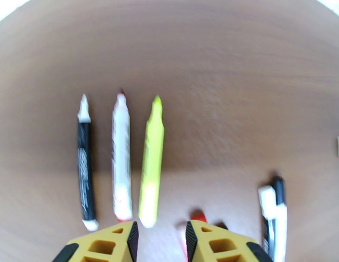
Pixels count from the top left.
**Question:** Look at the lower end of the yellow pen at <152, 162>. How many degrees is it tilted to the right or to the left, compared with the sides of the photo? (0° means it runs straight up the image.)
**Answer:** 4° left

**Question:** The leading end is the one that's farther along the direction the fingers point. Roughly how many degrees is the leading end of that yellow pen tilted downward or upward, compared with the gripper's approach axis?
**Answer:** 56° up

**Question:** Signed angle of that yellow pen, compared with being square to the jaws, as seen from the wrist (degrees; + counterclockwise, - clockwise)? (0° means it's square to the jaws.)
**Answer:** -5

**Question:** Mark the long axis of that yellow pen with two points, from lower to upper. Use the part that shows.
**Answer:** <147, 227> and <157, 96>

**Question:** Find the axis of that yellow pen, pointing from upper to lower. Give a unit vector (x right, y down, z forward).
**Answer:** [-0.07, 0.99, -0.14]

